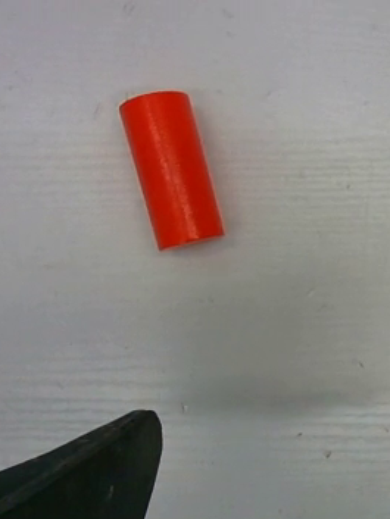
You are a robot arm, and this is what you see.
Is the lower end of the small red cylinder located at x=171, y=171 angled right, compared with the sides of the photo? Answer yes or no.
yes

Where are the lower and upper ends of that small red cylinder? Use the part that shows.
x=192, y=242 and x=149, y=93

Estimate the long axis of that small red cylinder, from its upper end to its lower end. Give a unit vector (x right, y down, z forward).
(0.26, 0.96, 0.00)

